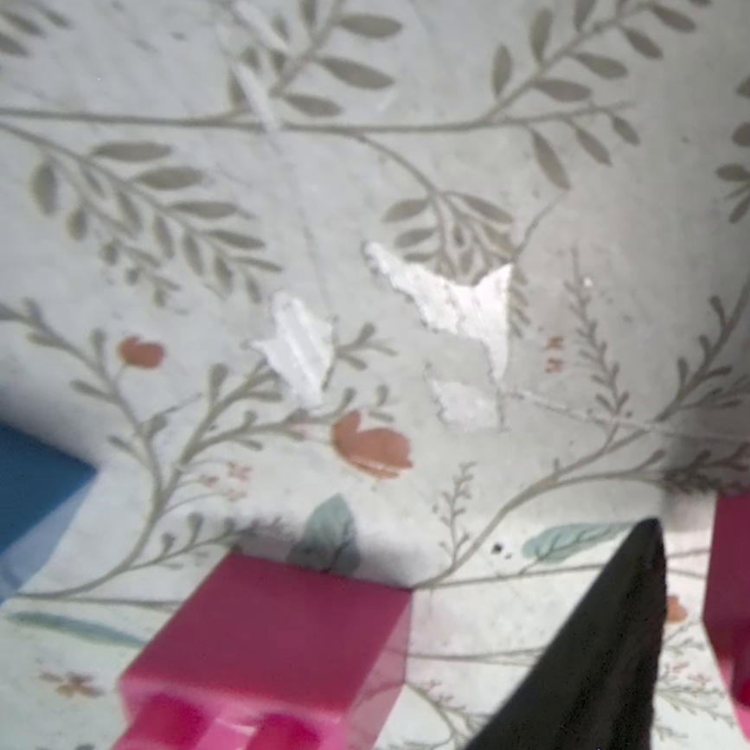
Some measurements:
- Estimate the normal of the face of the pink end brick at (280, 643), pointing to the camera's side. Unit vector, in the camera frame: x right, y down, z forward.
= [-0.03, -0.73, -0.69]
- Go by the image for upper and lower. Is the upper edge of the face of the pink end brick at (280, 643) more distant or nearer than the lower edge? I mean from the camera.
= More distant.
